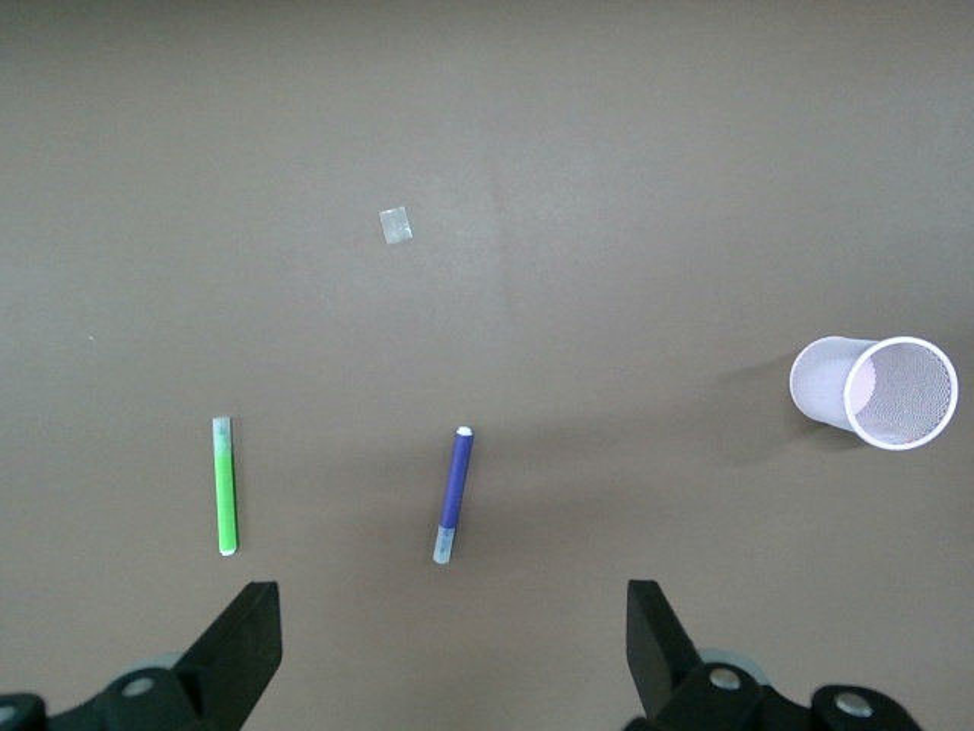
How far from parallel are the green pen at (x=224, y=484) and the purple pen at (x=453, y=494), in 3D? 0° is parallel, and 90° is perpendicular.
10°.
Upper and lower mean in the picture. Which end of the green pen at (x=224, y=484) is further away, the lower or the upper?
Lower.
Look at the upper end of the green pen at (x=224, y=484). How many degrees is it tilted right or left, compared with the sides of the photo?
Left by 3°.
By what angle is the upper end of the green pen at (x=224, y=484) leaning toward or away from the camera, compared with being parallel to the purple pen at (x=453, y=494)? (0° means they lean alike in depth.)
Away by 3°.
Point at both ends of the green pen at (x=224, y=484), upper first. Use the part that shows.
(x=221, y=416) and (x=228, y=555)
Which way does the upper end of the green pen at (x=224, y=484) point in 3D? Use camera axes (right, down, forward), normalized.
(0.01, -0.99, -0.11)
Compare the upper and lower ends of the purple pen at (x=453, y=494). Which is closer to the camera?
Upper.
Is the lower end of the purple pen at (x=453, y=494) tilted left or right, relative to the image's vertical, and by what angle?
Left by 11°.
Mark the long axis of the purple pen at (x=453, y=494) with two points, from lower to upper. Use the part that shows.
(x=440, y=564) and (x=466, y=426)
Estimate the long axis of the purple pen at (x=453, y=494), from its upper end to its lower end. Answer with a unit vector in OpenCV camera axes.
(-0.18, 0.98, 0.09)
